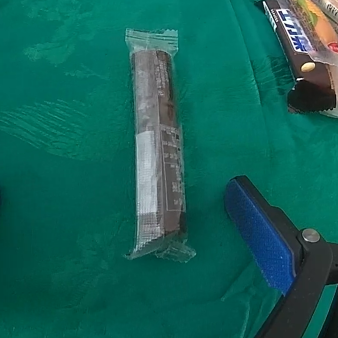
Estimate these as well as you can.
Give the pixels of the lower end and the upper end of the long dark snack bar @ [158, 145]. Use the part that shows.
[162, 263] and [147, 27]
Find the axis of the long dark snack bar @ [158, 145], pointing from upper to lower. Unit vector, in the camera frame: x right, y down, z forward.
[0.07, 0.94, -0.33]
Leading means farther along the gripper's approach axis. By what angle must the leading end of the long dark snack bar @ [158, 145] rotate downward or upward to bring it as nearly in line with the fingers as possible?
turn it 40 deg down
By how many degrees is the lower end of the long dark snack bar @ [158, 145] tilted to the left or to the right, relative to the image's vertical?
4 deg right
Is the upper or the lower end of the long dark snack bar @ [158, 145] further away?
upper
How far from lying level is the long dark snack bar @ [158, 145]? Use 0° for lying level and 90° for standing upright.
2 deg
